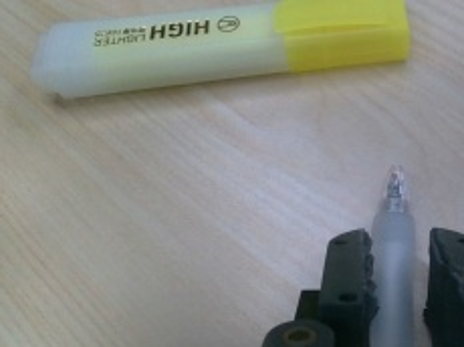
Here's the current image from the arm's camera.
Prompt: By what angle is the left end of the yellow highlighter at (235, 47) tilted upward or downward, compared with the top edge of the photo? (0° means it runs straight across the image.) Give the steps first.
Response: Ends: left (26, 61); right (410, 36)
Result: 4 degrees down

